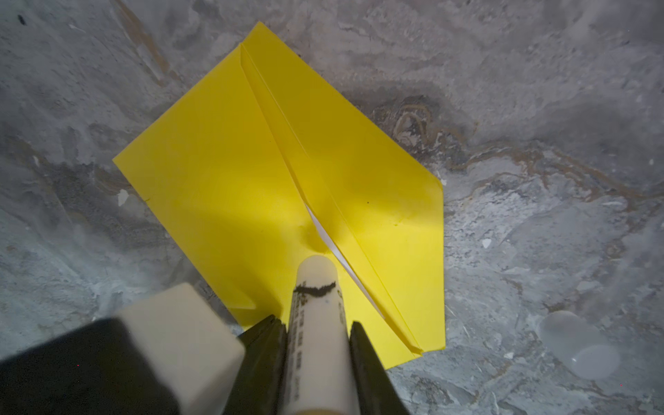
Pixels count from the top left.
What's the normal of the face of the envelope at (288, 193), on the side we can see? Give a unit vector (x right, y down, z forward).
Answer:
x=-0.04, y=0.32, z=-0.95
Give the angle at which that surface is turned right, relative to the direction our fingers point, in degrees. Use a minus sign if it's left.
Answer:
-7
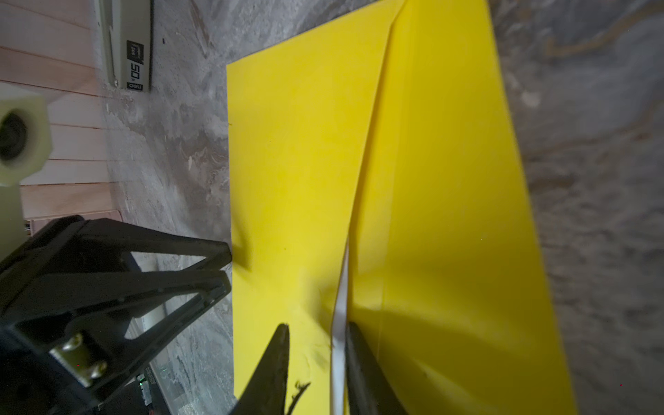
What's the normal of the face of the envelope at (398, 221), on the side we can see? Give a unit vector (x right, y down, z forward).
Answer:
x=-0.61, y=0.13, z=-0.78
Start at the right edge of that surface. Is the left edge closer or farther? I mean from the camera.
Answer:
farther
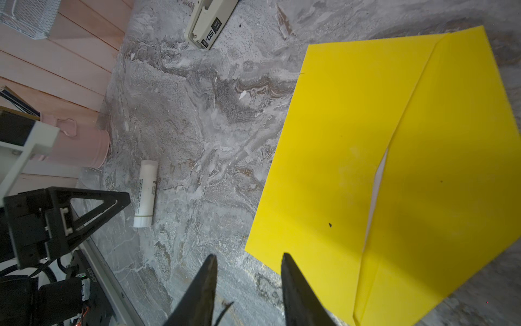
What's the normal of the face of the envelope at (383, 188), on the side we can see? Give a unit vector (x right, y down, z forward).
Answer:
x=-0.48, y=-0.19, z=-0.86
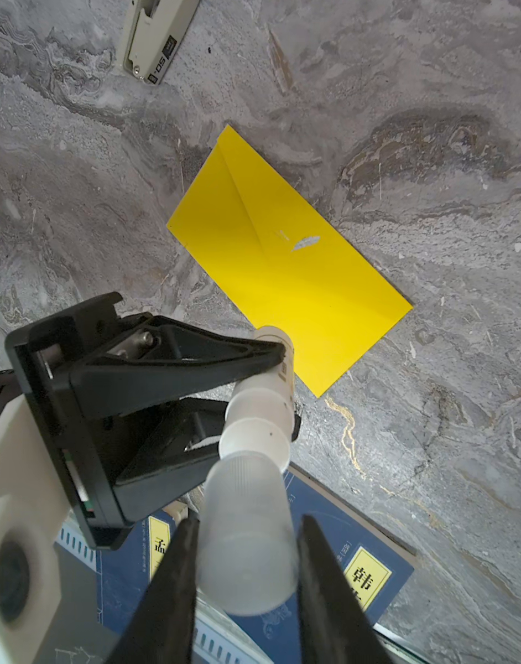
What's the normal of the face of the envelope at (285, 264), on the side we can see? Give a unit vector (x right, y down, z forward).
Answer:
x=-0.38, y=0.15, z=-0.91
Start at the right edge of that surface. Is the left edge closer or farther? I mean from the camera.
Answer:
farther
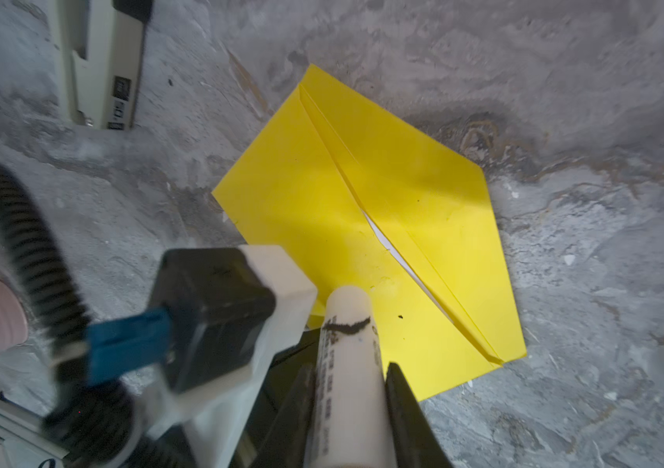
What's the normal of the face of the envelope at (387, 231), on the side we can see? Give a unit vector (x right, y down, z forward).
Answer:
x=-0.36, y=0.24, z=-0.90
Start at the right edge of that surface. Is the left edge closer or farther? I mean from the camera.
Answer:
farther
